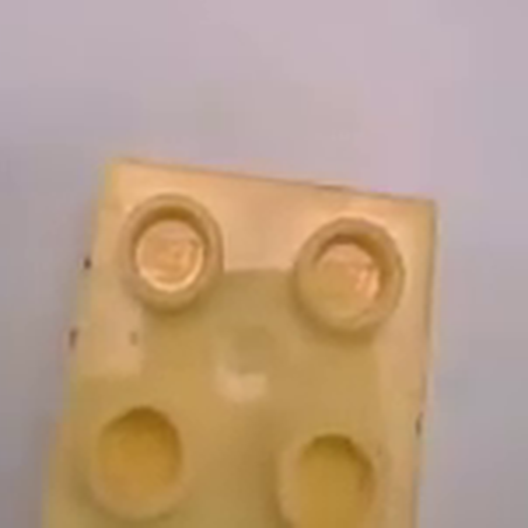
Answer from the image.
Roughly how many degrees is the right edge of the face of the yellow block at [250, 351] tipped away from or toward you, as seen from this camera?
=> 0°.
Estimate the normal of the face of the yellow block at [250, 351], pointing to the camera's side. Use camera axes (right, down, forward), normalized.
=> (0.01, -0.04, -1.00)
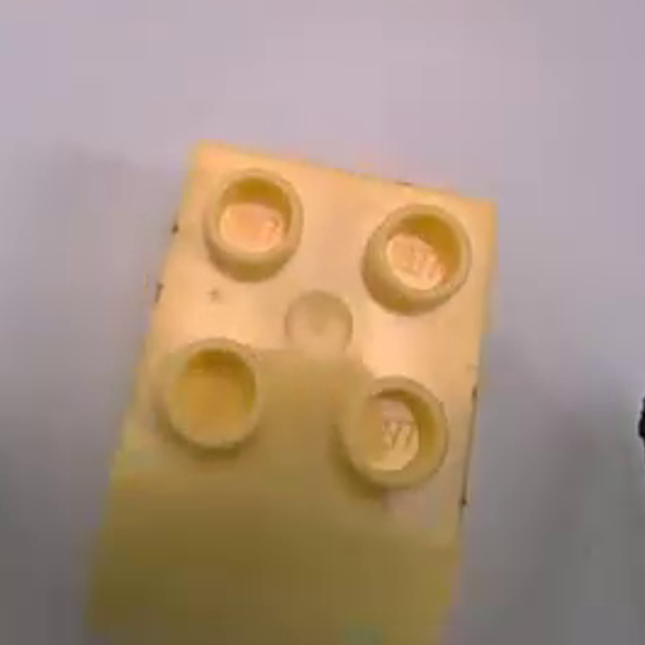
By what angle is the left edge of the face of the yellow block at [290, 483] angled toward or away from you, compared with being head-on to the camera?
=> Toward by 3°.
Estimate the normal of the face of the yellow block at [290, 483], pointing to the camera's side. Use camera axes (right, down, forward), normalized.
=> (0.08, -0.07, -0.99)
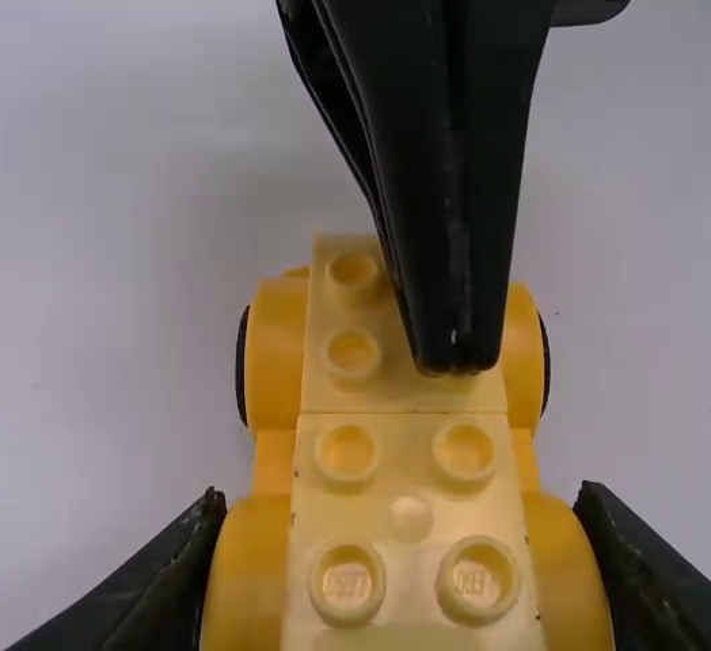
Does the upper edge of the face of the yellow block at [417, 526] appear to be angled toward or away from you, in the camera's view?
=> Away.
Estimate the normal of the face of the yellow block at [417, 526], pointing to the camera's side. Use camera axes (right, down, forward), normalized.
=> (0.02, -0.56, -0.83)
